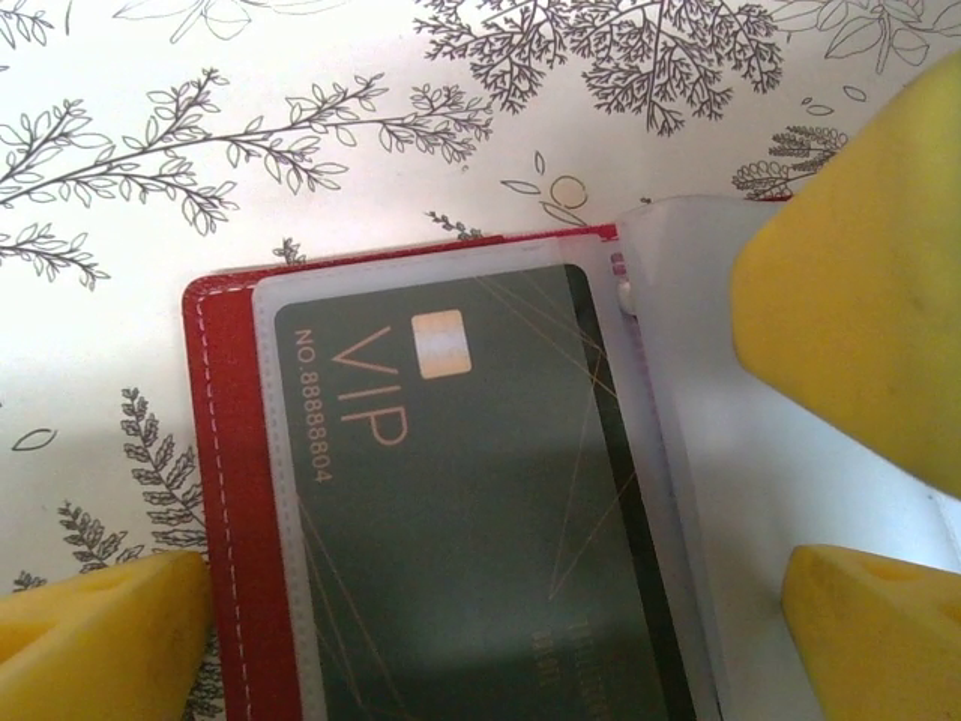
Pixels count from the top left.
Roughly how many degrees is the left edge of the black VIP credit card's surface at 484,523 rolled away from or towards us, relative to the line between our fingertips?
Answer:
7 degrees towards
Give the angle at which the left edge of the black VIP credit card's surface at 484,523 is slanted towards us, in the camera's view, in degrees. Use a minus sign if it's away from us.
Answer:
6
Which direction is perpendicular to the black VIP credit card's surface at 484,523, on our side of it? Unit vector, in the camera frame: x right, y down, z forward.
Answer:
[0.10, -0.22, -0.97]
